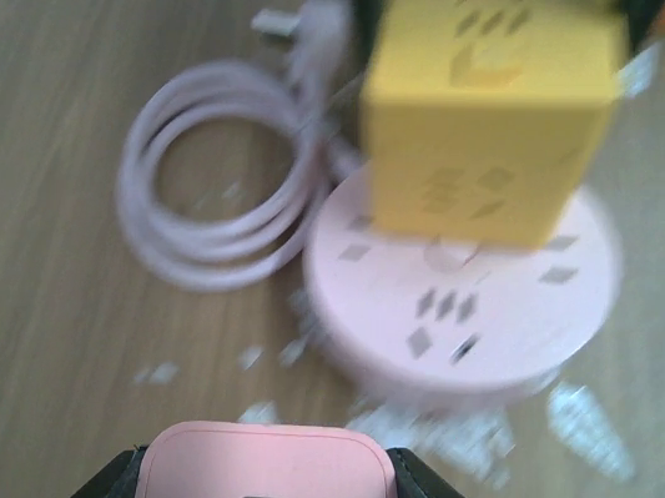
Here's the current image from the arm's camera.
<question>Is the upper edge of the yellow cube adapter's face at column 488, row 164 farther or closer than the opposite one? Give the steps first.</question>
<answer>Normal (right, down, forward): (-0.20, 0.81, -0.56)
Result: Closer</answer>
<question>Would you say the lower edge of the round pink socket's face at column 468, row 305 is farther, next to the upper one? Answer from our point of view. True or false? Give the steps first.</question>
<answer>Normal (right, down, forward): (-0.08, -0.53, -0.84)
Result: False</answer>
